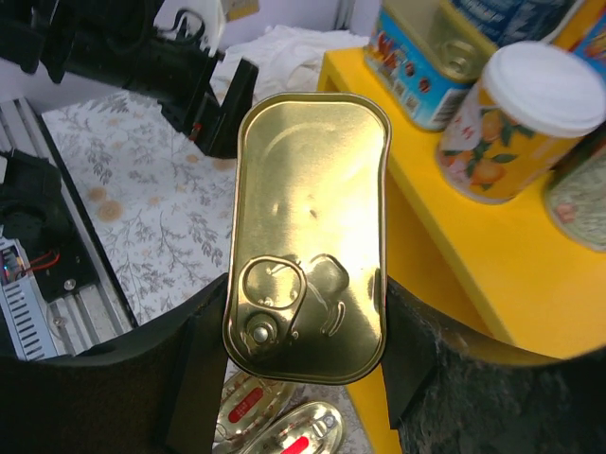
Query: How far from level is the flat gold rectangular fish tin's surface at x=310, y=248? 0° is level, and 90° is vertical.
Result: 20 degrees
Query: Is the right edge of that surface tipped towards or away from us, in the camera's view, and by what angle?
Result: 3 degrees towards
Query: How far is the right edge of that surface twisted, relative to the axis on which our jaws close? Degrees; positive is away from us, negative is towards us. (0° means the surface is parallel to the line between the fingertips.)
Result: -3
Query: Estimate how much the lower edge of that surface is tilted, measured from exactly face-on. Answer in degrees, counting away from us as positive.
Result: -10
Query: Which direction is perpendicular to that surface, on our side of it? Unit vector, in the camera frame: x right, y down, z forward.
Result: (-0.06, -0.23, -0.97)
